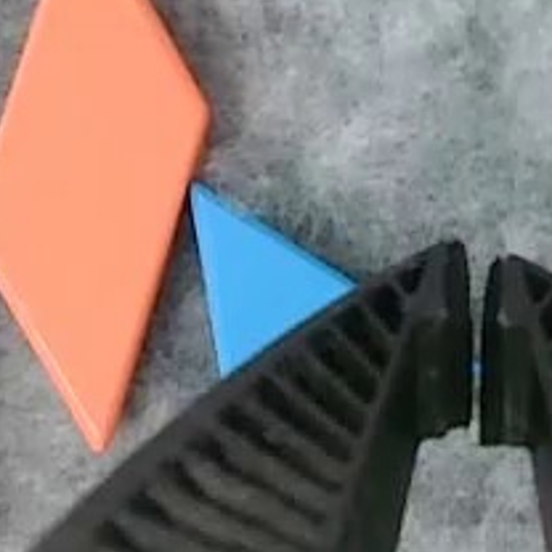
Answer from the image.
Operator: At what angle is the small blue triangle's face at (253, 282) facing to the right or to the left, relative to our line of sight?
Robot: 12° left
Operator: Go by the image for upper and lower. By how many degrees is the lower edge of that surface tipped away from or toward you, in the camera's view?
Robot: 2° away
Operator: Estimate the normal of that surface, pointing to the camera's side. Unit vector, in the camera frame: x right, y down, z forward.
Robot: x=-0.19, y=0.03, z=-0.98
